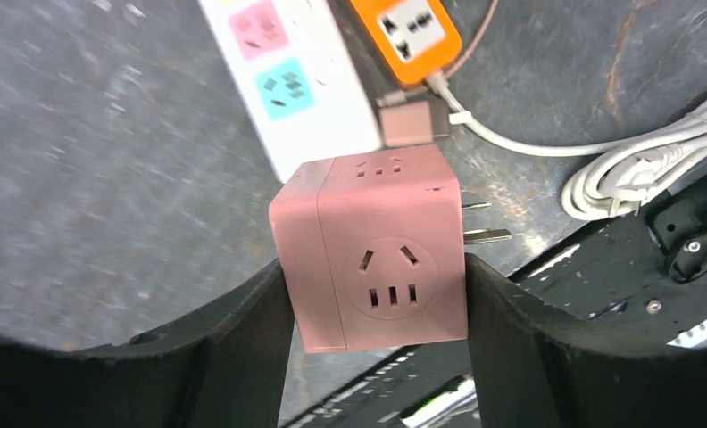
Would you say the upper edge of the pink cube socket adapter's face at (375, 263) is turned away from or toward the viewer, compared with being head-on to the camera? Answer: Toward the viewer
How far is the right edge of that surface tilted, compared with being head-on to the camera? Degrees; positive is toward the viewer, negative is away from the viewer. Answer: 2
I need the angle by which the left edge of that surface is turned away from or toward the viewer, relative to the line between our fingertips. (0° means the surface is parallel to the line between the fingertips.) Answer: 0°
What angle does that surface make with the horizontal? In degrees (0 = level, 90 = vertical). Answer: 6°
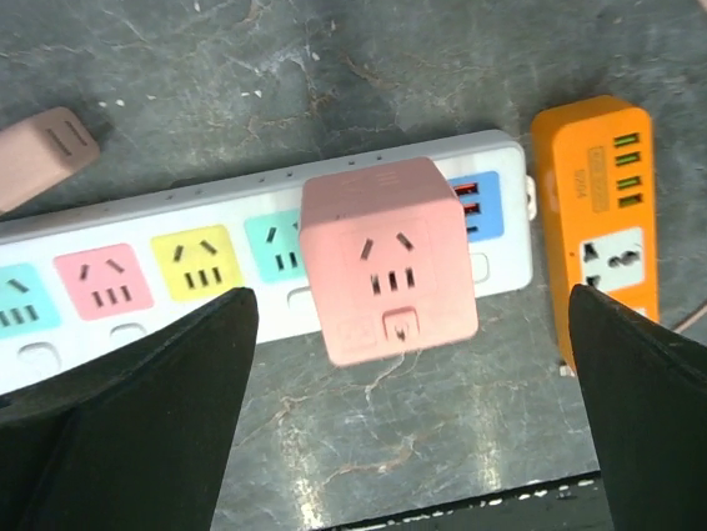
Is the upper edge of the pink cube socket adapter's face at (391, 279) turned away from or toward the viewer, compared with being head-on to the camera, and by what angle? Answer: Toward the viewer by 26°
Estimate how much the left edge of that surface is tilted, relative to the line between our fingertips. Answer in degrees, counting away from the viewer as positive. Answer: -9
